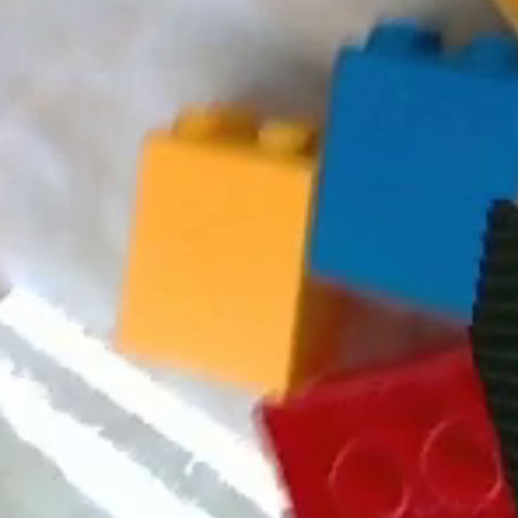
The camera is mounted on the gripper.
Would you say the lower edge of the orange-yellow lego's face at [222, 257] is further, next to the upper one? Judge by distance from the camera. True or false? true
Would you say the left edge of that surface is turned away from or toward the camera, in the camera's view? away from the camera
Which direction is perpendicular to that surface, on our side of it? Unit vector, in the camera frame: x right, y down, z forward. [-0.33, 0.14, -0.94]
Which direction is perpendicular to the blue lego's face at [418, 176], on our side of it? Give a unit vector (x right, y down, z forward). [-0.32, 0.14, -0.94]
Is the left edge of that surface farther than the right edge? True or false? true
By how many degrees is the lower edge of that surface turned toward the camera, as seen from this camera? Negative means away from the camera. -5
